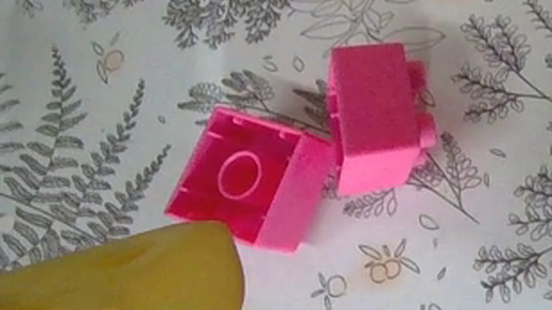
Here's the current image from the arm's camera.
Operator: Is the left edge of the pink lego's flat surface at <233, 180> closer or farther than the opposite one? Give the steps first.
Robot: Normal (right, down, forward): [-0.50, -0.26, -0.82]
Result: farther
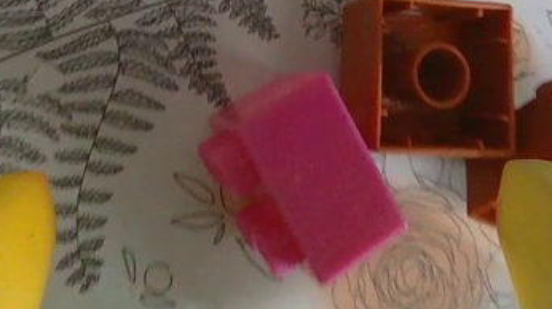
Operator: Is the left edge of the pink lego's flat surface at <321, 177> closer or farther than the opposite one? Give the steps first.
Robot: Normal (right, down, forward): [0.25, 0.11, -0.96]
Result: closer
